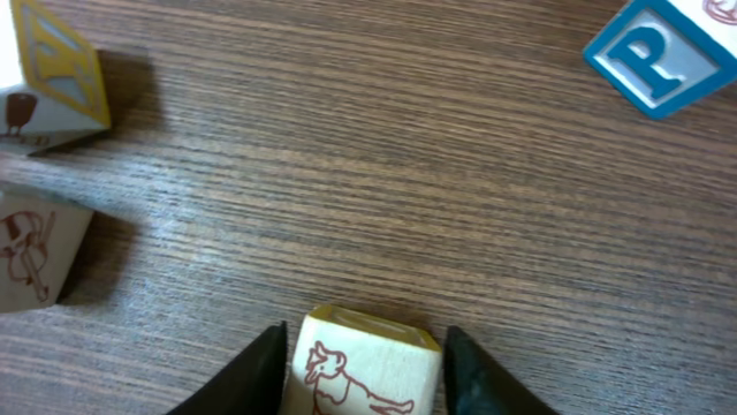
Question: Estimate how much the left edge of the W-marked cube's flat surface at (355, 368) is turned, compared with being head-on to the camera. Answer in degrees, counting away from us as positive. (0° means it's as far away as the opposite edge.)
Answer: 4

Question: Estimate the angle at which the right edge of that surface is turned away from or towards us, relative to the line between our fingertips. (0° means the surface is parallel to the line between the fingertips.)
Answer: towards by 2 degrees

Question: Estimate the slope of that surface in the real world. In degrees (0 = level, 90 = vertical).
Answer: 4 degrees

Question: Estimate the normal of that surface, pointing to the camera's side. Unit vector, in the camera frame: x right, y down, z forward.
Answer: (-0.04, -0.21, -0.98)

